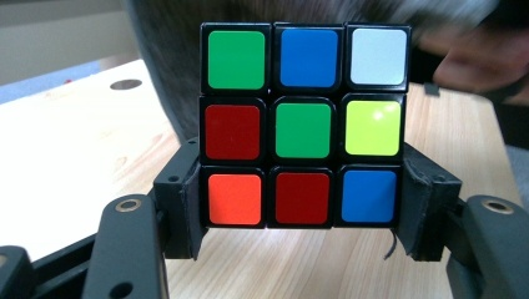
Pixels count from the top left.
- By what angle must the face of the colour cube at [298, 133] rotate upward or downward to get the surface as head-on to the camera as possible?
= turn it up by 5 deg
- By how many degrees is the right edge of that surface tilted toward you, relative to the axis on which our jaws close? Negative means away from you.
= 1
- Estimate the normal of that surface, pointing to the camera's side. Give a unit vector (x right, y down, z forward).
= (-0.02, 0.15, -0.99)
